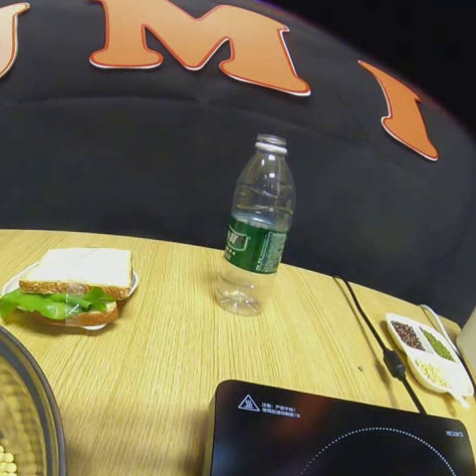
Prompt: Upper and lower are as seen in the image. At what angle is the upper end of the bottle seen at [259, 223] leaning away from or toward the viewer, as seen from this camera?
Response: toward by 7 degrees

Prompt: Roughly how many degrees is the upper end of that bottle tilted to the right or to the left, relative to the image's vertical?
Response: right by 11 degrees

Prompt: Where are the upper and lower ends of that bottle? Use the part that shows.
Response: [269, 134] and [236, 313]

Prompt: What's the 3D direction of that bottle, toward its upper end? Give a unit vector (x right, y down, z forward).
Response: (0.22, -0.96, -0.18)

